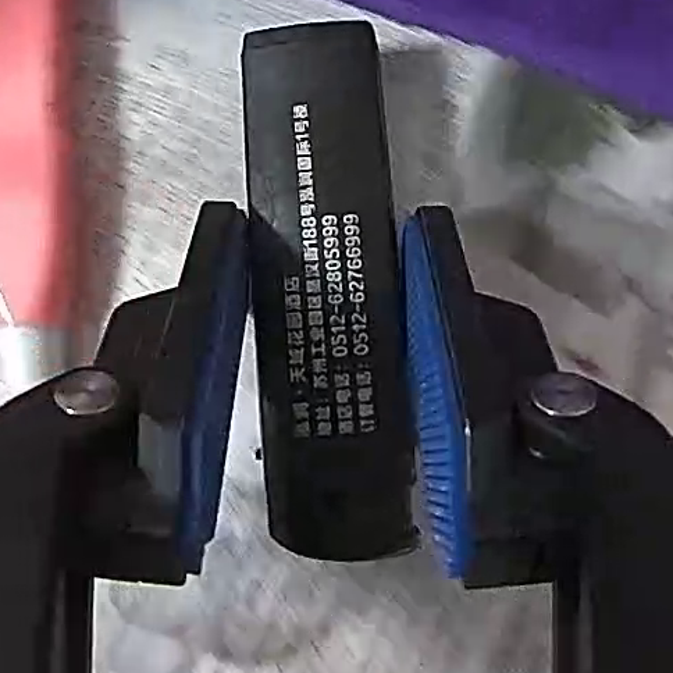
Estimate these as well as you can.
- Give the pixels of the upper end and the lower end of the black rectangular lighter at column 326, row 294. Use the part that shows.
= column 317, row 23 and column 335, row 561
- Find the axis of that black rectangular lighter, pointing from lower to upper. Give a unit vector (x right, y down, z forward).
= x=-0.04, y=-1.00, z=0.08
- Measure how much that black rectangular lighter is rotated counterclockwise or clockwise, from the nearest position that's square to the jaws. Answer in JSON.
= {"direction": "CCW", "degrees": 3}
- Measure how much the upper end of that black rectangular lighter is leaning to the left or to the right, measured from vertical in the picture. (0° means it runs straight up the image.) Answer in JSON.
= {"direction": "left", "degrees": 2}
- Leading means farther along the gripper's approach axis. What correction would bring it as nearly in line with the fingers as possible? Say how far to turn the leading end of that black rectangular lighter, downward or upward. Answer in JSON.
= {"turn": "down", "degrees": 49}
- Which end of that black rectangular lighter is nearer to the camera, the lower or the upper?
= the lower end
